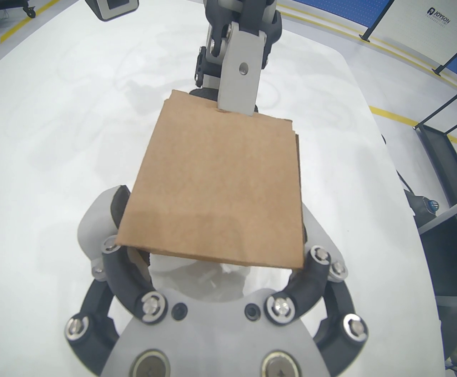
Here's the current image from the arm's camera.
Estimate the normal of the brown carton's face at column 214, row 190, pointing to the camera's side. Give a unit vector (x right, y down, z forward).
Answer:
[0.21, -0.38, -0.90]
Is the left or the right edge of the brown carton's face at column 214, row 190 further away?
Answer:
Right
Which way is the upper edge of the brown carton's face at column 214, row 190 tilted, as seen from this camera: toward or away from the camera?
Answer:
Away
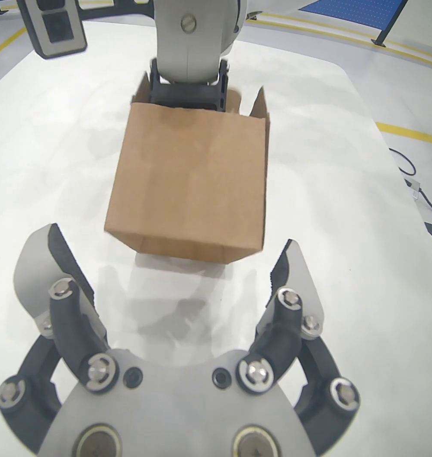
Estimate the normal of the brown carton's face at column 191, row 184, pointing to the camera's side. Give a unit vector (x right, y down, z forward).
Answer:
[0.17, -0.25, -0.95]
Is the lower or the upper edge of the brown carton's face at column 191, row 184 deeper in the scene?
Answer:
Upper
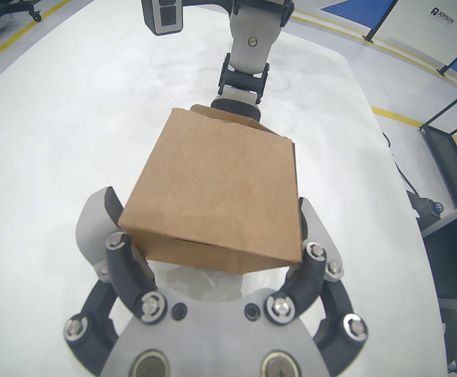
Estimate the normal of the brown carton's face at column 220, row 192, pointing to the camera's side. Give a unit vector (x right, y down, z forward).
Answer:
[0.25, -0.48, -0.84]
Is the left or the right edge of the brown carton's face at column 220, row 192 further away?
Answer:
Right
